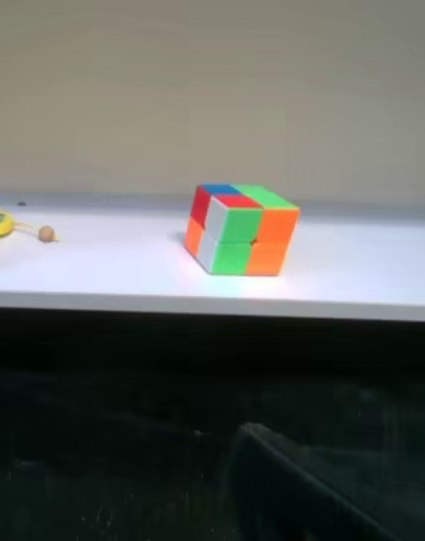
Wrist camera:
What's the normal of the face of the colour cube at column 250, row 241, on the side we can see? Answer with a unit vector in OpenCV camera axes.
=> [0.30, 0.50, -0.82]
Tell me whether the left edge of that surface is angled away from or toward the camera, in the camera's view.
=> toward
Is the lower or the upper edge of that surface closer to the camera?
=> upper
